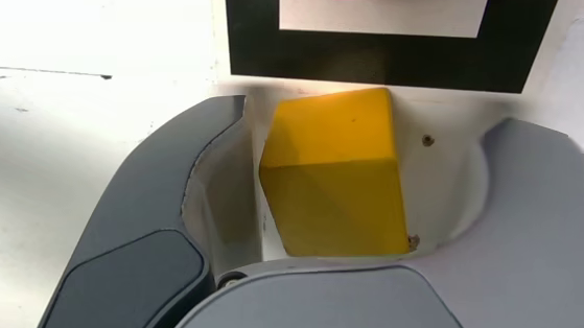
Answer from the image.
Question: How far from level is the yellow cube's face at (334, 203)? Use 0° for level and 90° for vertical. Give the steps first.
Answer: Normal (right, down, forward): [-0.14, 0.56, -0.82]
Up: [-0.14, 0.62, -0.78]
Result: 4 degrees

